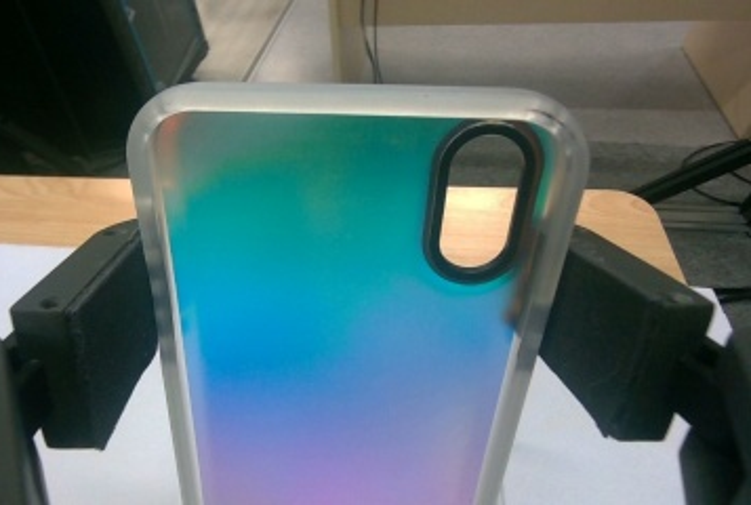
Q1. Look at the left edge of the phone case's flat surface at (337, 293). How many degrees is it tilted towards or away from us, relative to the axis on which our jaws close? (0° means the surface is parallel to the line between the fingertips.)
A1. Away from us by 1 degree

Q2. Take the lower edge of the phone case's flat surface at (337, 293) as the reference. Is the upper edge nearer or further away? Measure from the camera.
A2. Nearer

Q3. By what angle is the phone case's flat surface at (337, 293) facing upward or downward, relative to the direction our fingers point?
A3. Downward by 5 degrees

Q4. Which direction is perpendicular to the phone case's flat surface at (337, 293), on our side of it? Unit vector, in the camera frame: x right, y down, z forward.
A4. (0.12, 0.39, -0.91)

